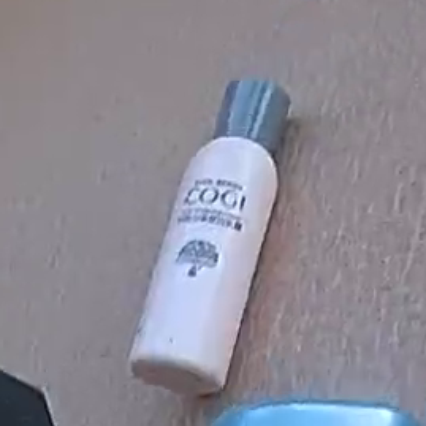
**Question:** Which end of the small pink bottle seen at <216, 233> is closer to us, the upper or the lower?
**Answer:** Lower

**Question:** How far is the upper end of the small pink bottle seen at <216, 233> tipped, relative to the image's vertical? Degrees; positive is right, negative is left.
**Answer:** 19

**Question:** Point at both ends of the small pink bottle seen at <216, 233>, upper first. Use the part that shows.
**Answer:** <269, 81> and <166, 388>

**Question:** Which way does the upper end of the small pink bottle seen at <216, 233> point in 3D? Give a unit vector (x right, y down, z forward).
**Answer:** (0.27, -0.83, 0.49)

